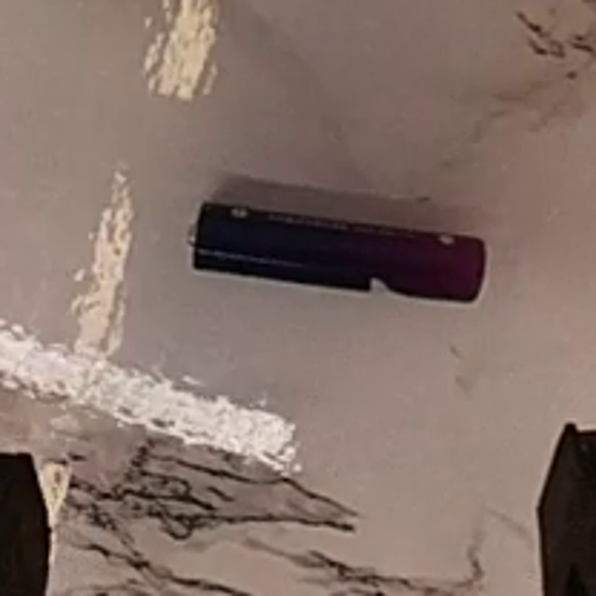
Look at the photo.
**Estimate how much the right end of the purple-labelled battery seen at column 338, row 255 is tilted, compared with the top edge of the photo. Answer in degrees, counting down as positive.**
7

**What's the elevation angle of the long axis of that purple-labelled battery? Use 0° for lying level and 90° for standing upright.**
1 deg

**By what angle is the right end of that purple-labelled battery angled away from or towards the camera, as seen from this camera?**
4 deg away

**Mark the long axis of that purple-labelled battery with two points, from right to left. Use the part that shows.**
column 484, row 272 and column 194, row 235

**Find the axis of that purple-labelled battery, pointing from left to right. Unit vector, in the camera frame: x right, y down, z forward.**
x=0.99, y=0.14, z=0.04

